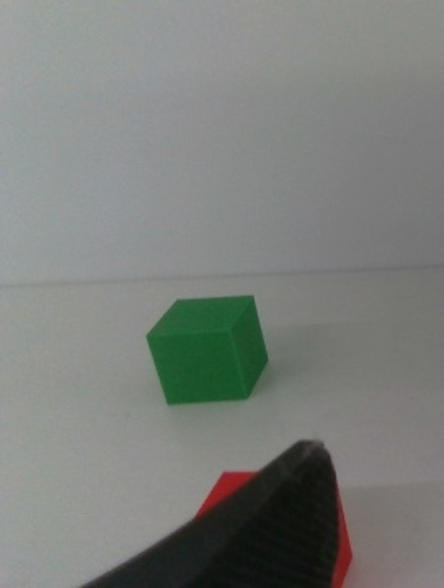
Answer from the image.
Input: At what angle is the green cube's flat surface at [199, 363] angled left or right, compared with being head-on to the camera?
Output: 18 deg left.
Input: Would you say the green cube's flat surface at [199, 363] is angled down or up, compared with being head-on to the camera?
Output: Down.
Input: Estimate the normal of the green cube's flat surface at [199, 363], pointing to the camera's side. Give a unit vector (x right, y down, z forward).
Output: (-0.26, 0.41, -0.88)
